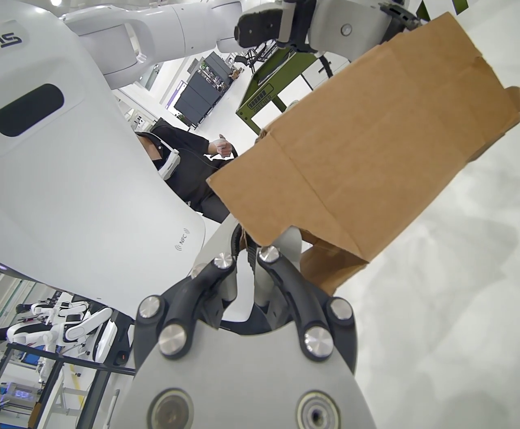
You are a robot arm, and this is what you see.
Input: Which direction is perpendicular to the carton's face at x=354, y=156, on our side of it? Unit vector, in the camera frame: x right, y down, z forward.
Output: [0.05, 0.03, -1.00]
